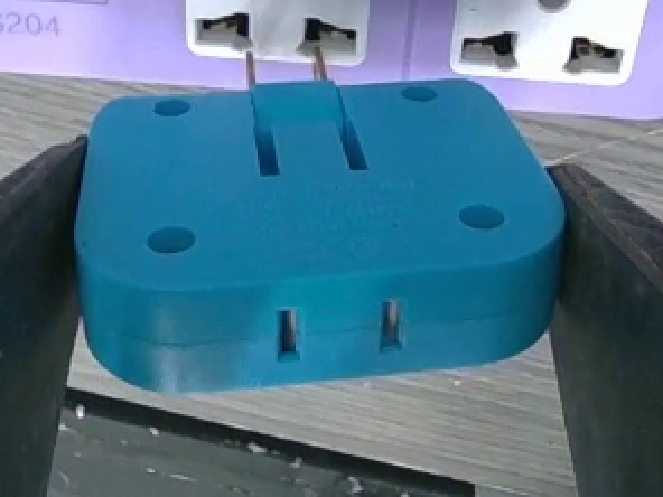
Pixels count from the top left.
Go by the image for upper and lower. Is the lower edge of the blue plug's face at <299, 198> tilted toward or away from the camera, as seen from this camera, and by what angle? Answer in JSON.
{"direction": "toward", "degrees": 53}

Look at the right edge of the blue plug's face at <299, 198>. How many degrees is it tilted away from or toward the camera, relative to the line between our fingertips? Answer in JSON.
{"direction": "away", "degrees": 1}

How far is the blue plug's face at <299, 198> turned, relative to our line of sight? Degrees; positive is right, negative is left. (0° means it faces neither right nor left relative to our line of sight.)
0

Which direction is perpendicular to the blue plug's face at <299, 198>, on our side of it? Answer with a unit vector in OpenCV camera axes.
x=0.01, y=-0.77, z=-0.64

